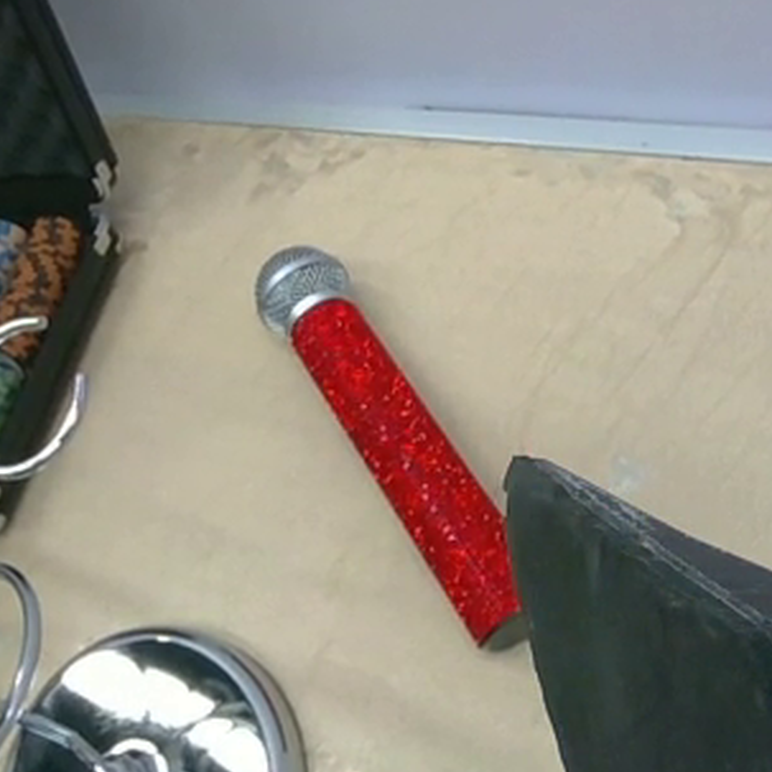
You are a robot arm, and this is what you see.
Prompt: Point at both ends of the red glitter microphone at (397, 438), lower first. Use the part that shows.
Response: (522, 637) and (278, 252)

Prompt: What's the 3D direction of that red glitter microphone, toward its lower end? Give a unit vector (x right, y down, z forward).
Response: [0.47, 0.72, -0.51]

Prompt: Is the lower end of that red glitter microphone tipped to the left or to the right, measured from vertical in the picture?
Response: To the right

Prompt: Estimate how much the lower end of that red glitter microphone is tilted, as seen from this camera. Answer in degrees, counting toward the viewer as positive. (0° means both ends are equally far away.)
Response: 29

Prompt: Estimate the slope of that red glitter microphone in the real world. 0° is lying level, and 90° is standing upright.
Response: 3 degrees

